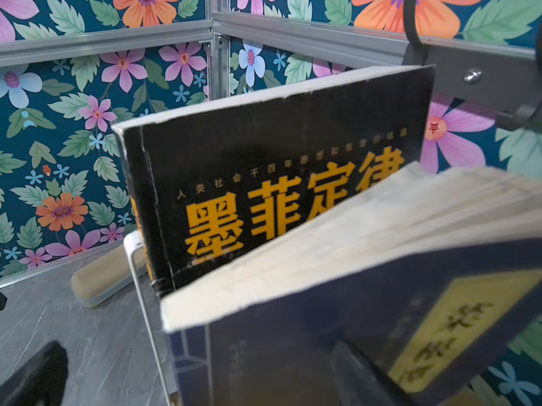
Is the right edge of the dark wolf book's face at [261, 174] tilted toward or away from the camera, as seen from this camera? Away.
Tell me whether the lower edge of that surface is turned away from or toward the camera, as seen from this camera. Away.
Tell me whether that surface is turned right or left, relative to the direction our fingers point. Right.
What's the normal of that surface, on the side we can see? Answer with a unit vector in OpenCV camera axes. (0.53, 0.37, -0.76)
